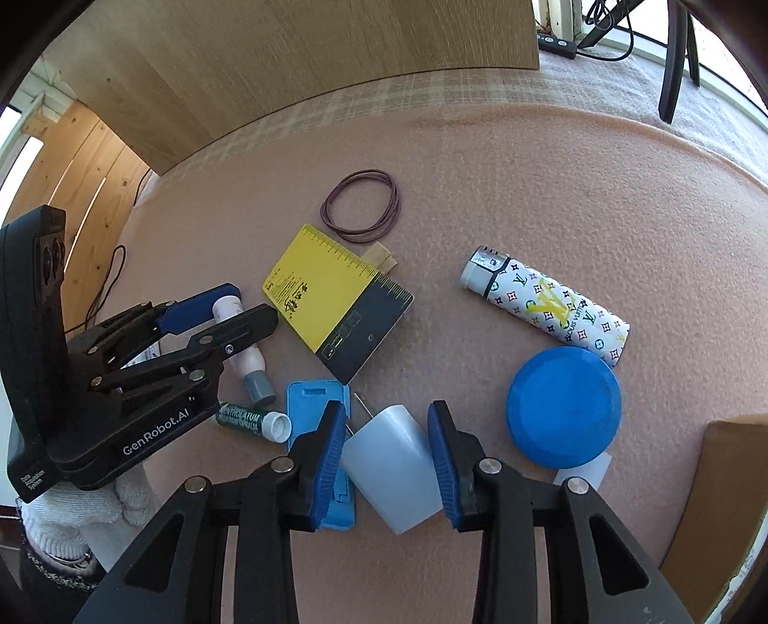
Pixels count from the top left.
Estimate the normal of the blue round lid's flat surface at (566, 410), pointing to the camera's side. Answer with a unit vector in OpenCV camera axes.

[-0.40, -0.38, -0.84]

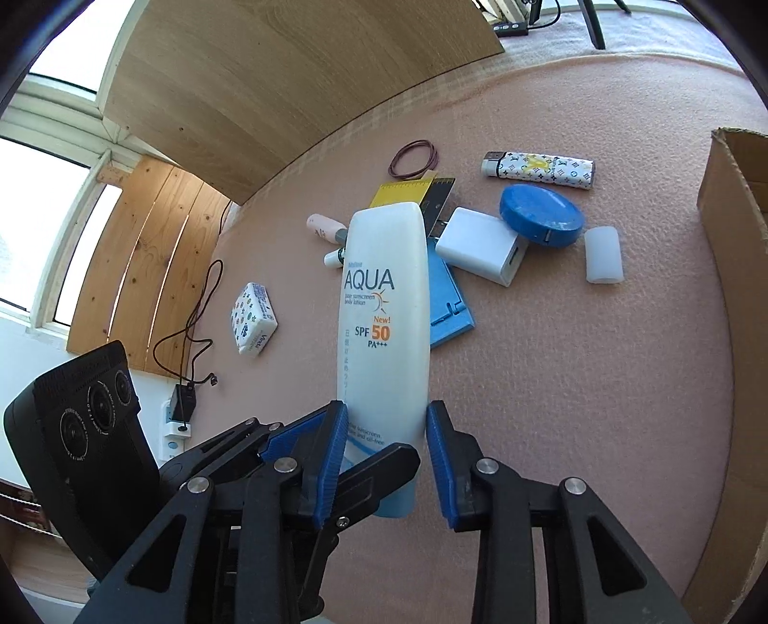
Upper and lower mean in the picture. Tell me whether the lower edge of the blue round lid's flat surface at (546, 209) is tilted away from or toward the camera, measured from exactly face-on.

Toward the camera.

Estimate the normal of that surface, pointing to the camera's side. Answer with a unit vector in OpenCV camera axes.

[-0.08, -0.58, -0.81]

